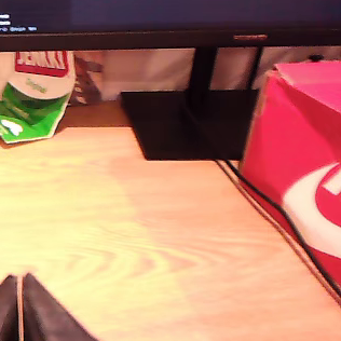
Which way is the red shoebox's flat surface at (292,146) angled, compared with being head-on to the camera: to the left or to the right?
left
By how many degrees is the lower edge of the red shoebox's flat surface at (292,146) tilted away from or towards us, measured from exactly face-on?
4° away
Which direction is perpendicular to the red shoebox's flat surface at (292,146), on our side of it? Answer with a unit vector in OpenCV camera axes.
(-0.87, 0.06, -0.49)
